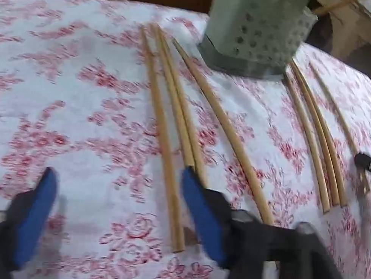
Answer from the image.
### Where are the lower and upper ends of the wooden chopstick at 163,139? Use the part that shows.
179,252 and 141,27

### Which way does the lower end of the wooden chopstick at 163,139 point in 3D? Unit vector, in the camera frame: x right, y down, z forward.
(0.20, 0.83, -0.53)

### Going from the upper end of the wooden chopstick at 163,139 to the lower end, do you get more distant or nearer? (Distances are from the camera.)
nearer

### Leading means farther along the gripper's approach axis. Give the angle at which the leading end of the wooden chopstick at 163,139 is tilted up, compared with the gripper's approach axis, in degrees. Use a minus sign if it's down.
34

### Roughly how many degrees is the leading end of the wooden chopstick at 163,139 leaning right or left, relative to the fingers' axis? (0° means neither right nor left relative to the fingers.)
left by 2 degrees

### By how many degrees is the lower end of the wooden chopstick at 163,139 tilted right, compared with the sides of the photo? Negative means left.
9

